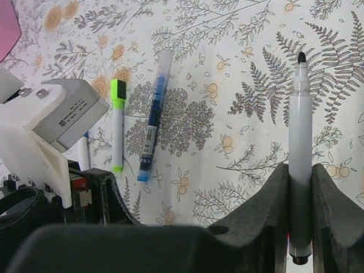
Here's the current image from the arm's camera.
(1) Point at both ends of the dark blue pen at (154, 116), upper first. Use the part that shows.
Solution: (167, 50) and (142, 182)
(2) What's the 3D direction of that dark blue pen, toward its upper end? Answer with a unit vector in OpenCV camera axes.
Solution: (0.16, -0.98, 0.14)
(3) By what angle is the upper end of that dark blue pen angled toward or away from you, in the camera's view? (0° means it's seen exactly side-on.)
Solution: 11° away
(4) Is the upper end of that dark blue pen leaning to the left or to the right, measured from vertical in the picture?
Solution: right
